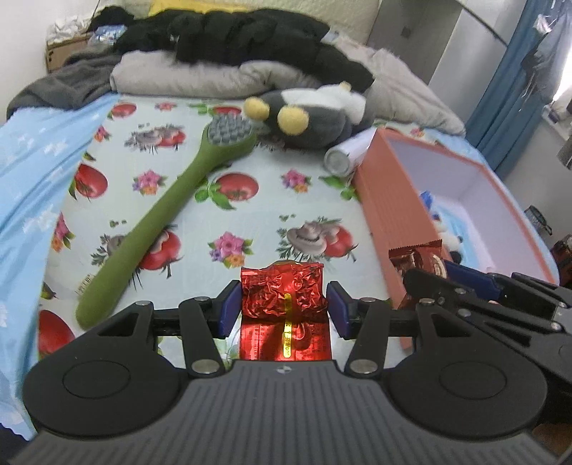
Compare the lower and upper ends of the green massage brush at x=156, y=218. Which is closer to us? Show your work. Ends: upper x=246, y=118; lower x=82, y=328
Axis, lower to upper (right, down, forward): [0.27, -0.71, 0.65]
Result: lower
